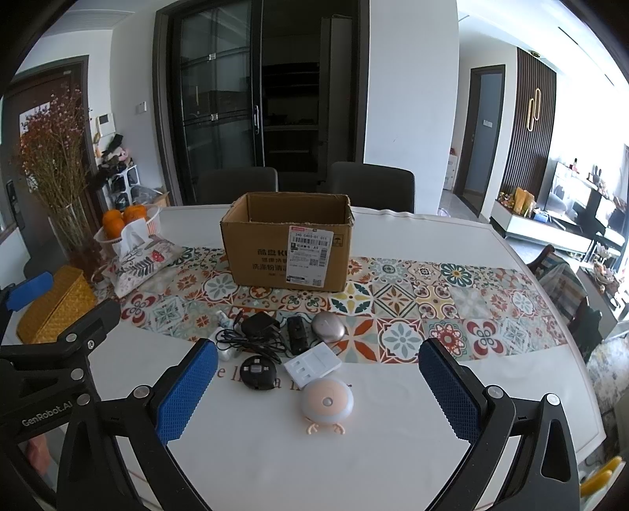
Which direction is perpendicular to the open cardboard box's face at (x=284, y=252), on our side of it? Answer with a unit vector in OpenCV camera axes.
[-0.10, 0.56, -0.82]
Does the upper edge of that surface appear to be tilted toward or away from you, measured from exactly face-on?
Toward
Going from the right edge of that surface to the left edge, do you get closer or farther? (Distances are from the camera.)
Farther
